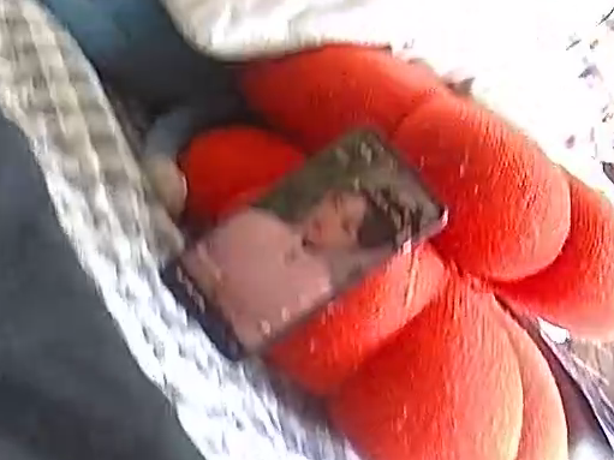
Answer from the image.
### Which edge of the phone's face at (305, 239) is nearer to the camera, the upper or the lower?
the lower edge

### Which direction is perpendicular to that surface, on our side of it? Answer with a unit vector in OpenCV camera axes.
x=-0.06, y=-0.35, z=-0.93

